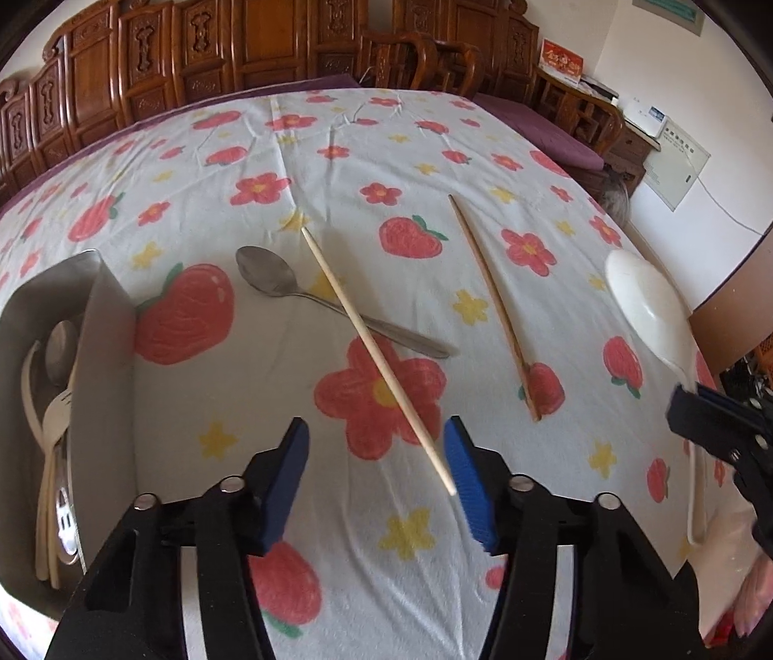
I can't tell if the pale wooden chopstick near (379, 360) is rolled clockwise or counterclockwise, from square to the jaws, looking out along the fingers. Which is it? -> counterclockwise
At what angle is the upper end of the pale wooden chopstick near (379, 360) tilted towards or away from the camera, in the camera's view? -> away from the camera by 23 degrees
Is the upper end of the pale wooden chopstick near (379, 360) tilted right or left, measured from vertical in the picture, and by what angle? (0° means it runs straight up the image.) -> left by 30 degrees
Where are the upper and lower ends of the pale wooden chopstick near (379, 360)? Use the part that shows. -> (302, 227) and (456, 493)
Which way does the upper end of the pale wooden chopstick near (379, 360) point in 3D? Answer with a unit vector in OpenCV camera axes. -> [-0.48, -0.79, 0.38]
